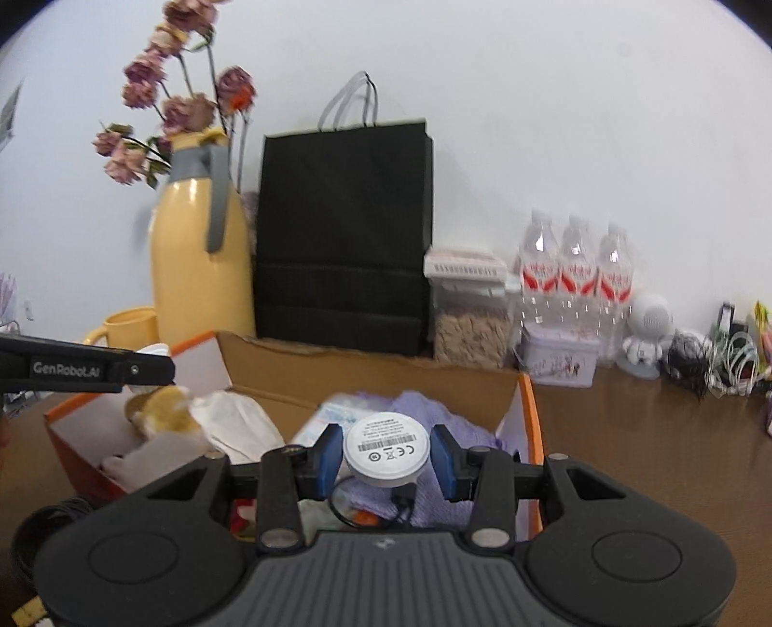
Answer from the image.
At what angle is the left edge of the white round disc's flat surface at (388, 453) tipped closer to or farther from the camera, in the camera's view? 3° farther
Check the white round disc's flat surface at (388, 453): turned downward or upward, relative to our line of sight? up
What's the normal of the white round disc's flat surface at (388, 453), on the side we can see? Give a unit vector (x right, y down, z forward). x=-0.04, y=-0.86, z=-0.50
